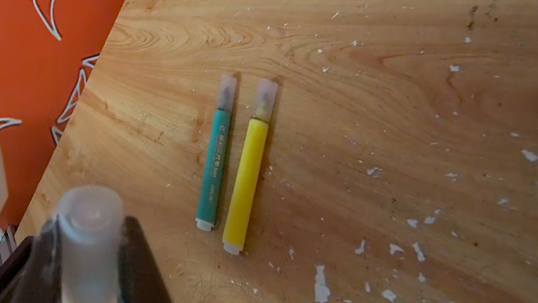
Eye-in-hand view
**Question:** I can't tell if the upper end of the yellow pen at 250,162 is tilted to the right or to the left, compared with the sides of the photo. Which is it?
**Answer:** Right

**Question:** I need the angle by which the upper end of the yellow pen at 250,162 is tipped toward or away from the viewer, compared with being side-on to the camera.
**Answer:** Away by 9°

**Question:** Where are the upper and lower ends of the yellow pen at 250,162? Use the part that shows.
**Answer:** 269,79 and 229,252

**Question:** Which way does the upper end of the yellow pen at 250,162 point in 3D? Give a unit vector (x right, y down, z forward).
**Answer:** (0.26, -0.95, 0.19)

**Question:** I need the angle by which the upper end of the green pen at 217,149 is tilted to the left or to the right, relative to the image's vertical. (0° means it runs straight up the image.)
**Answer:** Right by 9°

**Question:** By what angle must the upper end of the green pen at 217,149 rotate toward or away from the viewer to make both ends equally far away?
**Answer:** Turn it toward the viewer by 16°

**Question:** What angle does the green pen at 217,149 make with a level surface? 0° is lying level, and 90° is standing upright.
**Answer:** 1°

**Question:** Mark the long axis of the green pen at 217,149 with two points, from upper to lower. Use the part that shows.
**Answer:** 229,75 and 204,230

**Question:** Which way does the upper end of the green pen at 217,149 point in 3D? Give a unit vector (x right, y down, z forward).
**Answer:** (0.15, -0.94, 0.30)

